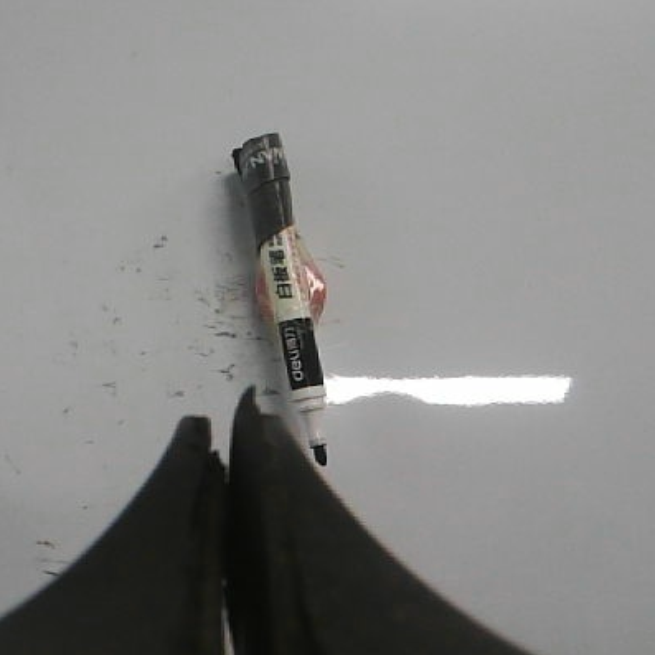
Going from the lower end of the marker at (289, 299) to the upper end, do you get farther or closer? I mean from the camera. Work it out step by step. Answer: Ends: upper (258, 136); lower (321, 464)
Axis, lower to upper (right, down, forward): (-0.19, -0.98, 0.11)
Result: farther
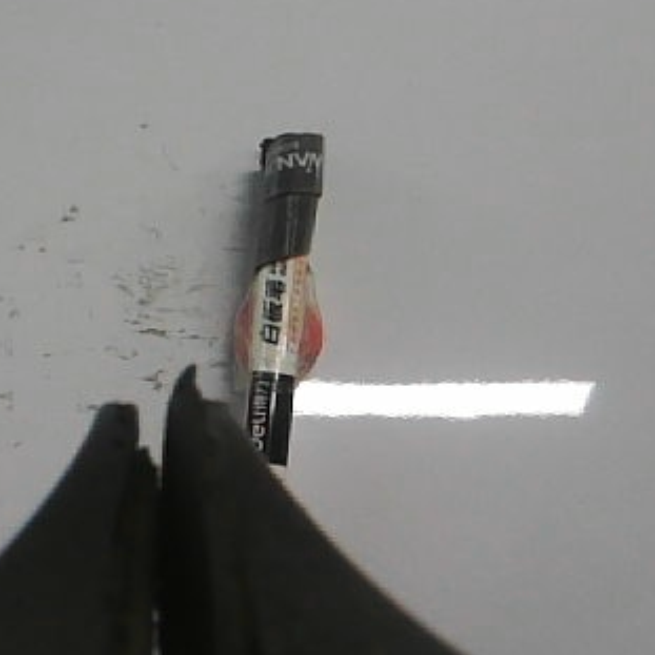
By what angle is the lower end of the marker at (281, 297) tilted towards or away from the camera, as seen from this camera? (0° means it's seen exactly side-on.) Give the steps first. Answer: Ends: lower (264, 463); upper (298, 133)
Axis, upper to lower (right, down, forward): (-0.10, 0.99, -0.10)
Result: 8 deg towards
